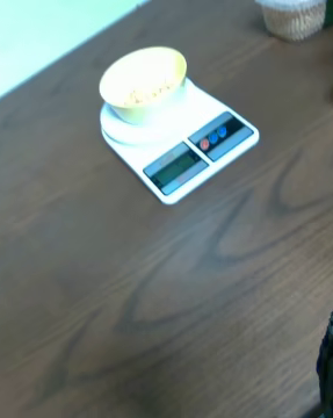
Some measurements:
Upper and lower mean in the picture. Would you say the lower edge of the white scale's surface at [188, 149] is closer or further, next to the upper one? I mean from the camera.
closer

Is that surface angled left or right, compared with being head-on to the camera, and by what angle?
left by 11 degrees

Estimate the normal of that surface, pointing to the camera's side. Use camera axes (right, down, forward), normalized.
(-0.19, -0.50, -0.85)

